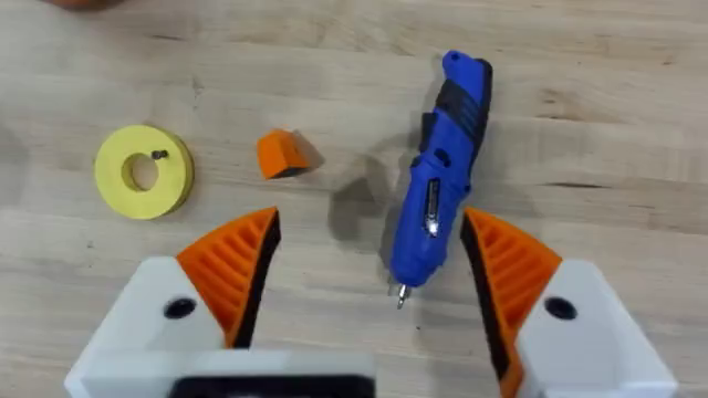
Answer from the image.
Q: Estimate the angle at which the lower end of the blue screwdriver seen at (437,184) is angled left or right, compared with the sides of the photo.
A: left by 17°
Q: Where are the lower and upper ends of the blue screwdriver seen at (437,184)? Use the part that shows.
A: (399,308) and (477,55)
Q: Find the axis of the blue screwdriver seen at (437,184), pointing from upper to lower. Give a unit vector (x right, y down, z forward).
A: (-0.28, 0.96, 0.07)
